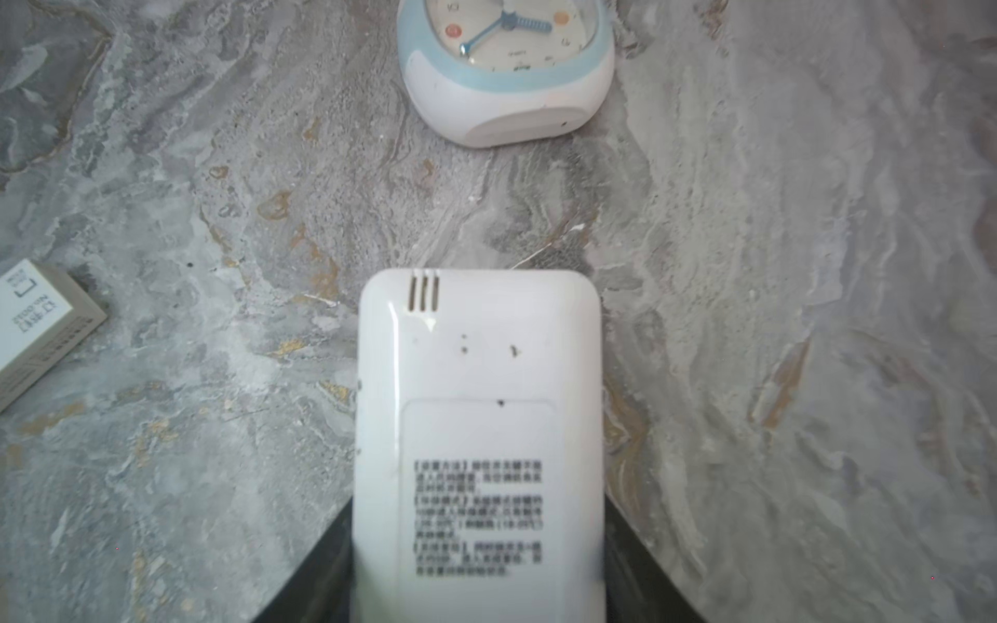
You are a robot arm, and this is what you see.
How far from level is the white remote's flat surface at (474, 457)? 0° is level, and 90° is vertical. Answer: 10 deg
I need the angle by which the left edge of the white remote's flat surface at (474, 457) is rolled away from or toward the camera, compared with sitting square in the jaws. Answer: 0 deg
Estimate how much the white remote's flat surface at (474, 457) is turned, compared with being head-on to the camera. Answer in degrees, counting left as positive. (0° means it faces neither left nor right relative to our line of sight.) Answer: 0
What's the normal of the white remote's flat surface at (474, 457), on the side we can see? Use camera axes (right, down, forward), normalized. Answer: [0.07, -0.10, -0.99]
